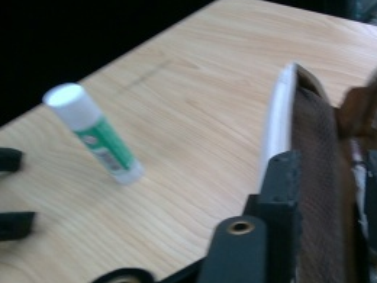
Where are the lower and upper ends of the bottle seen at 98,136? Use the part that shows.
134,181 and 57,86
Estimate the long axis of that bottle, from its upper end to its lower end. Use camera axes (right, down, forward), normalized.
[0.33, 0.69, 0.65]
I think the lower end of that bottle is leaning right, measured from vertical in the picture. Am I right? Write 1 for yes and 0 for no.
1
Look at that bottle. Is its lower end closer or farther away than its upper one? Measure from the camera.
farther away
